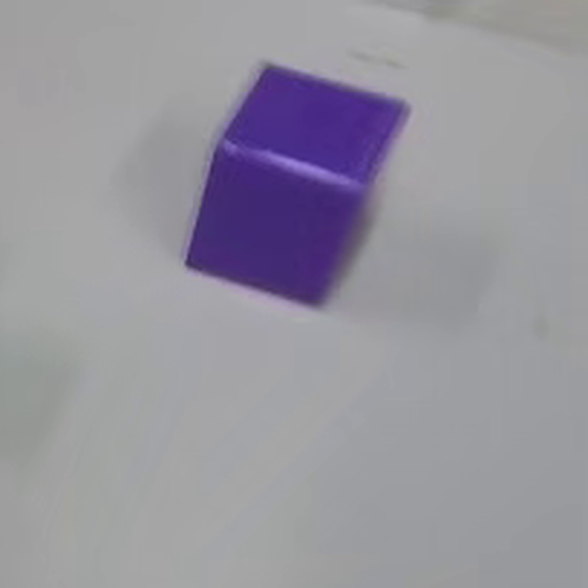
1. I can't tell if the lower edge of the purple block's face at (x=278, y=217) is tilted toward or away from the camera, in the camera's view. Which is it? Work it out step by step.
Normal (right, down, forward): [-0.23, 0.48, -0.84]
Result: Away
